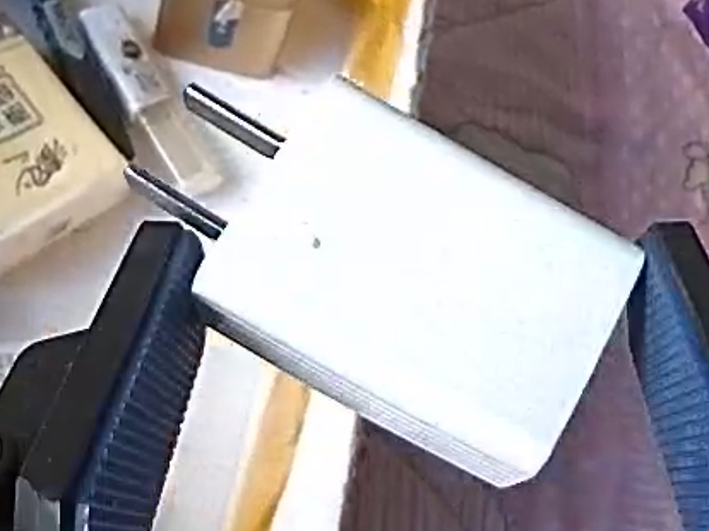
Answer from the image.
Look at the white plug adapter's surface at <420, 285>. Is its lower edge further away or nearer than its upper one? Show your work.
Normal (right, down, forward): (0.05, -0.20, -0.98)
Result: Nearer.
